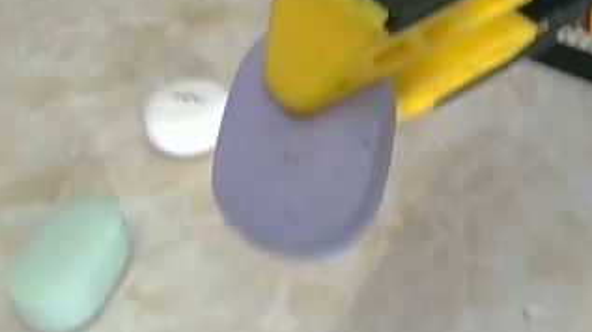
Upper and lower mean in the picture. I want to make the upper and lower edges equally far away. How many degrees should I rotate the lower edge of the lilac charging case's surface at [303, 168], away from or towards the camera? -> Turn it 10 degrees away from the camera.
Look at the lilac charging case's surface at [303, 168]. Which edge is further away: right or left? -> Left.
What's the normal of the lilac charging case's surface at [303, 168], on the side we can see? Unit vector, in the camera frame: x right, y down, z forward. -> [-0.27, -0.17, -0.95]
